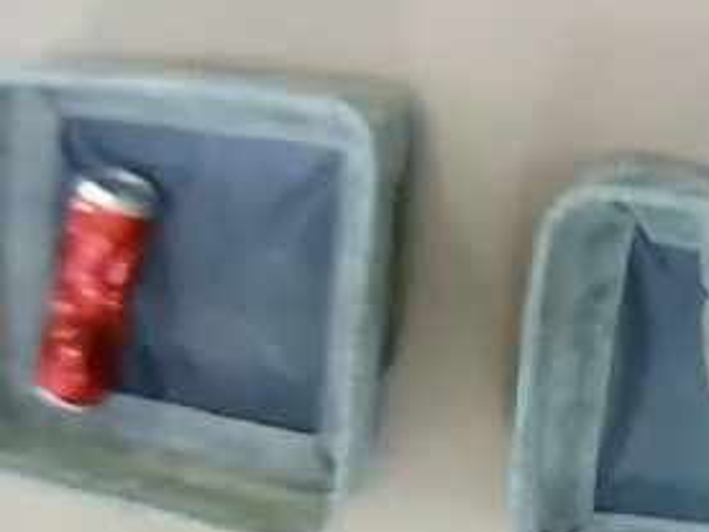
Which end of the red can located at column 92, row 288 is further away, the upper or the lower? Lower.
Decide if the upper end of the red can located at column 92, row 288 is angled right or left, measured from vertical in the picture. Right.
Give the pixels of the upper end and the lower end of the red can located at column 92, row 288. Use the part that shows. column 122, row 170 and column 69, row 408
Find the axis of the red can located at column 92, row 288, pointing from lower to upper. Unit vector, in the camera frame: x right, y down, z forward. [0.34, -0.88, -0.34]
